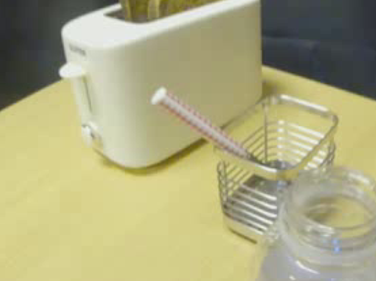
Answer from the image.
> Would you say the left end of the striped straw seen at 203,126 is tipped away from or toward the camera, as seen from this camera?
Toward.
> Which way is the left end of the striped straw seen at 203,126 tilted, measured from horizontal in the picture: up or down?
Up.
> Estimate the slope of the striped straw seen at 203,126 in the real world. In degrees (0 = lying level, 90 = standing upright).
48 deg.
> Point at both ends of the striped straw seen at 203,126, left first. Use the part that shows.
155,91 and 252,161
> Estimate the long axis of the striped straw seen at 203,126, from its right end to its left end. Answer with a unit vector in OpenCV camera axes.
[-0.76, -0.60, -0.24]
